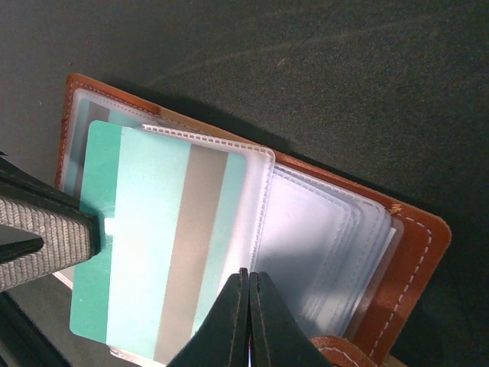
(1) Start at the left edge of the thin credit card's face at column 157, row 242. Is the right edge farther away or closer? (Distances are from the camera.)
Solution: Closer.
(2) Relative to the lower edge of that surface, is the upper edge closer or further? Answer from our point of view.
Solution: Closer.
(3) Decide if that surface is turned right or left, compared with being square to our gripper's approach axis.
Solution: Left.
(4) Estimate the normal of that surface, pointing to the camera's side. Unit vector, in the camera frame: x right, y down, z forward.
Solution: (-0.24, 0.15, -0.96)
